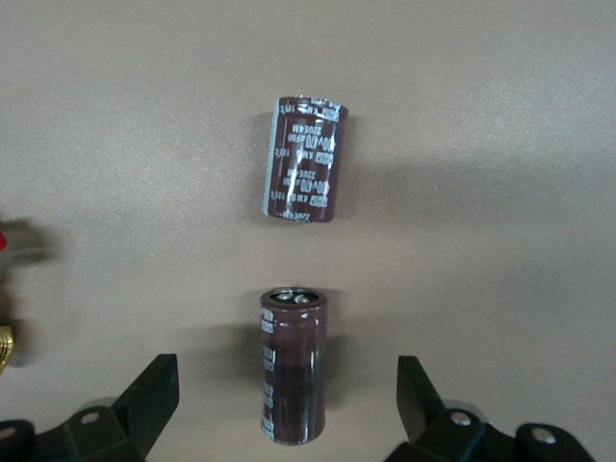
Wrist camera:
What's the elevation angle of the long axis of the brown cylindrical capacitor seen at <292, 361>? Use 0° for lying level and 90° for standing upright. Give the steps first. Ends: upper <294, 288>; lower <291, 444>
Axis, lower to upper (right, down, forward): (0.02, -1.00, -0.09)
Up: (-0.01, 0.13, -0.99)
Result: 3°
